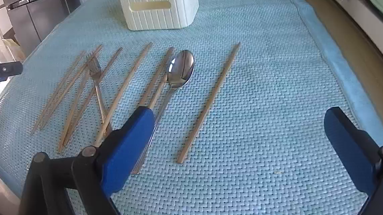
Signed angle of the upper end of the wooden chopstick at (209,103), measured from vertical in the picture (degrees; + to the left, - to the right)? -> -27
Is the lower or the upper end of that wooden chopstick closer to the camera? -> lower
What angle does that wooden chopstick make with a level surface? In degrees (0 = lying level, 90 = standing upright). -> 1°
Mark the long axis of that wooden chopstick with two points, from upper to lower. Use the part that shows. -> (239,43) and (179,163)
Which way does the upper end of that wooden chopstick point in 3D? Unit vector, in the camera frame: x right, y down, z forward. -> (0.42, -0.75, 0.50)
